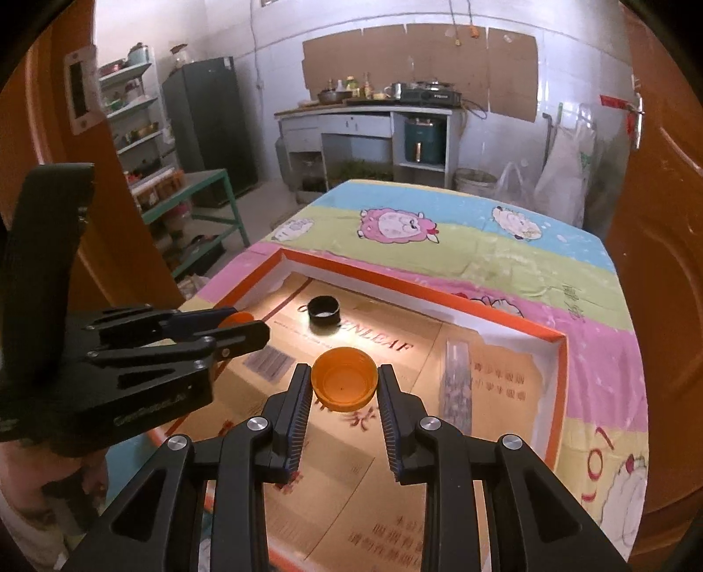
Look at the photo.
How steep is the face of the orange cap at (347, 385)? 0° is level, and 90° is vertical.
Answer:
15°
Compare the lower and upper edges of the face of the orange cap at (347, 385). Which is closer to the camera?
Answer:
The lower edge
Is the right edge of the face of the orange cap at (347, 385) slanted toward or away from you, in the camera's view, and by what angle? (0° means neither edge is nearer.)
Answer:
Toward me by 4°
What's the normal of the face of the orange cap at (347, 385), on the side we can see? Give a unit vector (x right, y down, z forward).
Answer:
x=-0.06, y=-0.57, z=-0.82
